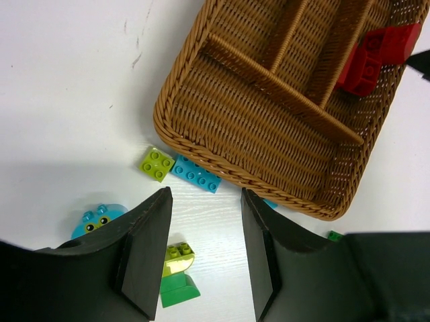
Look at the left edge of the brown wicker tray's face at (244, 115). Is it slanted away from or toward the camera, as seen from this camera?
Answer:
Toward
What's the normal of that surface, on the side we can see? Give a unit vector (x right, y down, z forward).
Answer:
[0.35, 0.08, -0.93]
